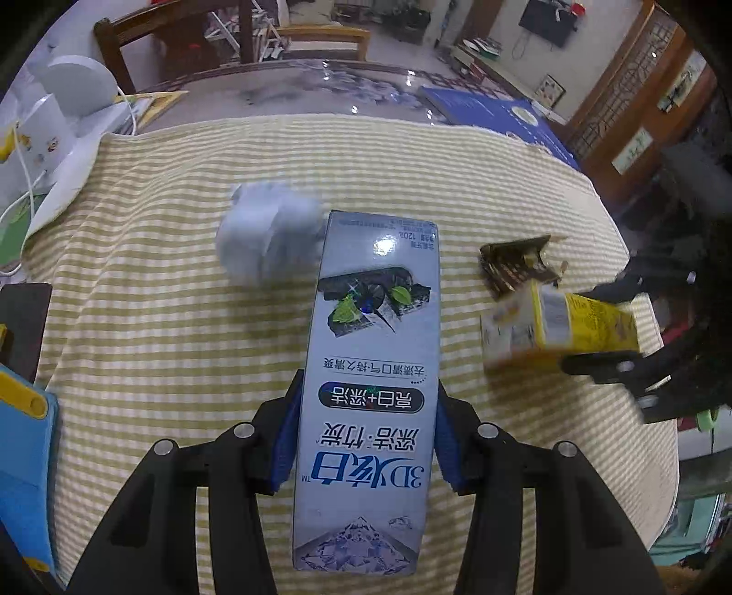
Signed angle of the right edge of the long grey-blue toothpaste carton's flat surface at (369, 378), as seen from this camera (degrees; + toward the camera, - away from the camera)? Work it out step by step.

Normal (right, down, forward): x=0.07, y=-0.37, z=-0.93
Result: -4

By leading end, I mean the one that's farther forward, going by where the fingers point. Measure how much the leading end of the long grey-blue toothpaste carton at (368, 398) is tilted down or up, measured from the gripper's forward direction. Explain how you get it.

Ends: upper (383, 213); lower (351, 578)
Axis, lower to upper (right, down, forward): x=0.09, y=-0.92, z=0.39
Fingers: x=-0.01, y=-0.23, z=0.97
Result: Up by 54 degrees.

